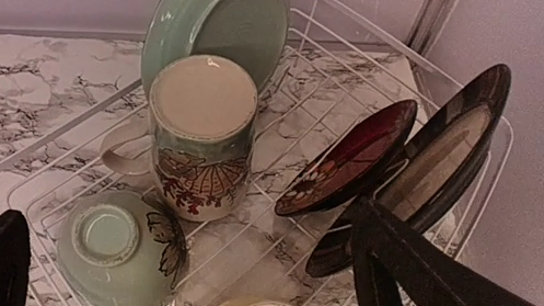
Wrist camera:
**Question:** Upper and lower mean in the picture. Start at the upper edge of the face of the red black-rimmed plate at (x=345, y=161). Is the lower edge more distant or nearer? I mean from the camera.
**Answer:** nearer

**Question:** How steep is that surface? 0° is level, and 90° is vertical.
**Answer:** 68 deg

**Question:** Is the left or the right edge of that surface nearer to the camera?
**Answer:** the right edge

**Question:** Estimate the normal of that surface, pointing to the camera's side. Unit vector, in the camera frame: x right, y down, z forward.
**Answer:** x=-0.63, y=-0.76, z=-0.14

